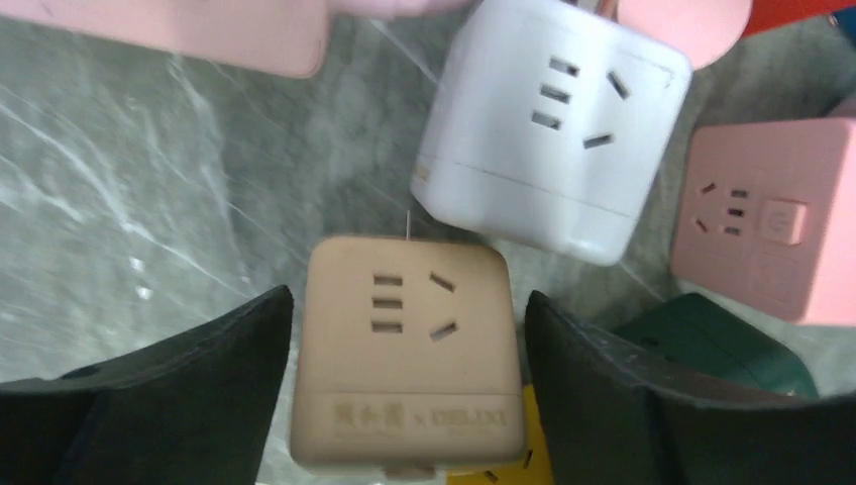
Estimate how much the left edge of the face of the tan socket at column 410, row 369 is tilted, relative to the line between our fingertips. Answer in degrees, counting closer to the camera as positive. 5
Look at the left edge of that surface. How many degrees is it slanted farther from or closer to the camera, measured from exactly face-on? closer by 3°
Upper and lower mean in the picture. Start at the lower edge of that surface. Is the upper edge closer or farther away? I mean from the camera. farther away
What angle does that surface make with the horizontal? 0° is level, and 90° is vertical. 40°
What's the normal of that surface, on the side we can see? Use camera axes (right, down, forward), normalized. [0.10, -0.47, -0.88]
